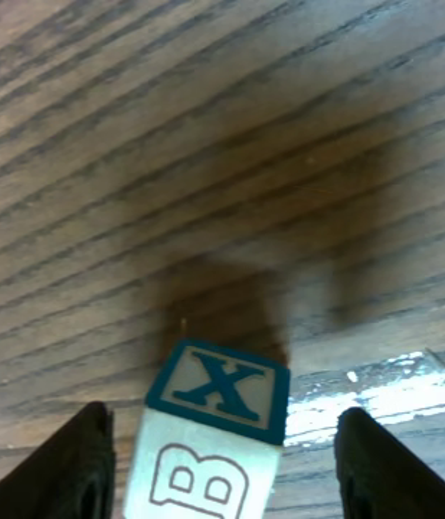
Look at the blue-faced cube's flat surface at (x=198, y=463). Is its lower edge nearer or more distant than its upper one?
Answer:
more distant
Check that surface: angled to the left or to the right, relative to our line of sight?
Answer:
left
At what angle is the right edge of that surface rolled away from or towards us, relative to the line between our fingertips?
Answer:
towards by 9°
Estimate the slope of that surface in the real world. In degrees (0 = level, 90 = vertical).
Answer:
9°
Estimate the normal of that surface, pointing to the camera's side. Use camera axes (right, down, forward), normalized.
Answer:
(-0.19, 0.16, -0.97)
